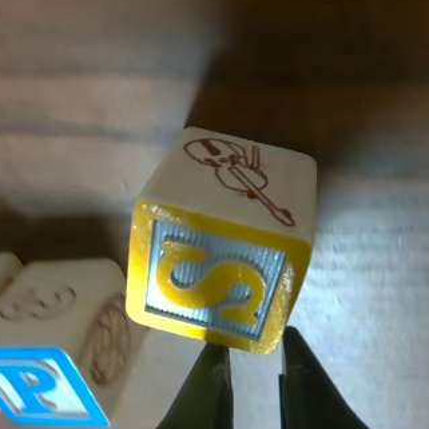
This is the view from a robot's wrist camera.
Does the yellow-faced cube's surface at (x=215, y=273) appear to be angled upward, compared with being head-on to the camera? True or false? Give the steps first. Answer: Normal (right, down, forward): x=-0.17, y=0.41, z=-0.90
Result: false
